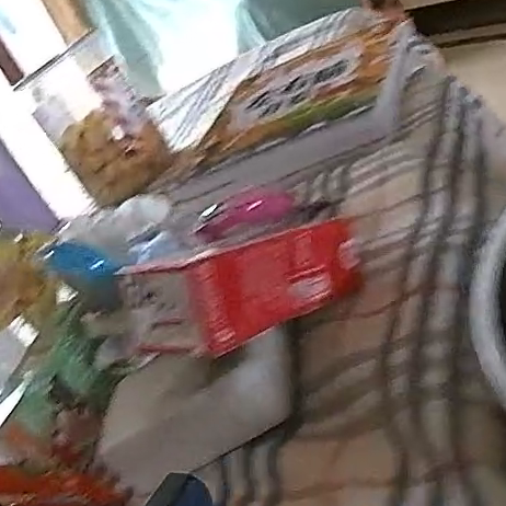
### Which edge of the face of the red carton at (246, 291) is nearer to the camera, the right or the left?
the left edge

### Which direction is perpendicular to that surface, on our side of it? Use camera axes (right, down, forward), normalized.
x=0.70, y=-0.08, z=-0.71

